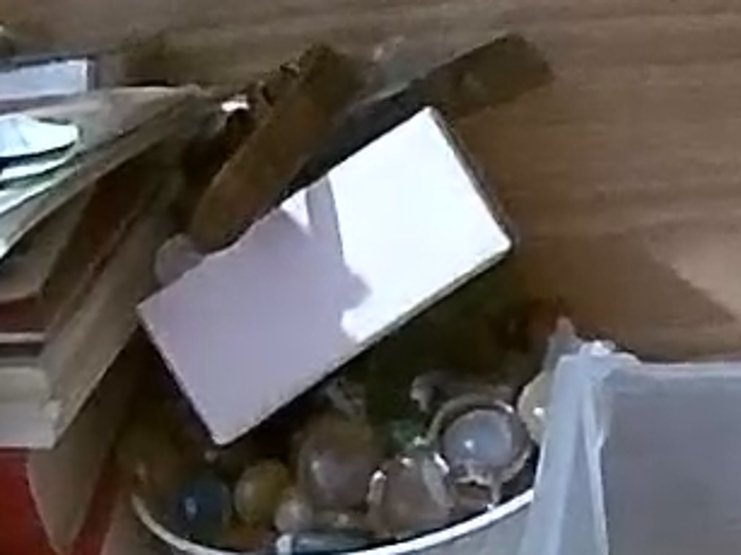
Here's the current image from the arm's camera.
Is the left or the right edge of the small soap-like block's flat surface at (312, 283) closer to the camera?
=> right
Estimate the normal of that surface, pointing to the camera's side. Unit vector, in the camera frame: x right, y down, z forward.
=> (-0.11, 0.08, -0.99)
